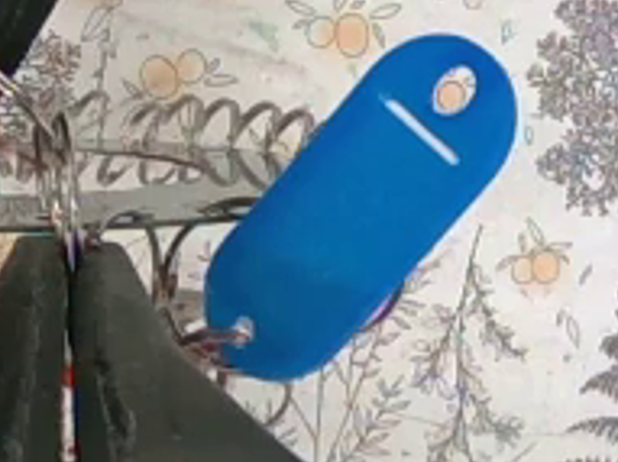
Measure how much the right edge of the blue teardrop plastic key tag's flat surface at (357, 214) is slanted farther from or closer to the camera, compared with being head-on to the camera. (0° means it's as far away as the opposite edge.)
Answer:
4 degrees closer to the camera.
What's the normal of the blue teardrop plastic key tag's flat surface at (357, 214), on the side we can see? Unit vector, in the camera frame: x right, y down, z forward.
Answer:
x=-0.10, y=-0.01, z=-0.99
